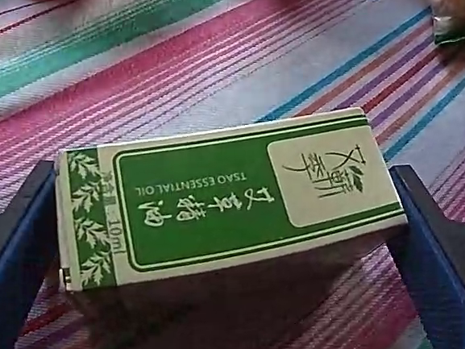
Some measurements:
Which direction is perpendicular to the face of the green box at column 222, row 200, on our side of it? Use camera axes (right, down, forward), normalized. (0.12, -0.42, -0.90)
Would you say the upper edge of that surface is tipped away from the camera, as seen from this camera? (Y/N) Y
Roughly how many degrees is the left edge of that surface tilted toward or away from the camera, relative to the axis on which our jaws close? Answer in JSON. {"direction": "toward", "degrees": 5}
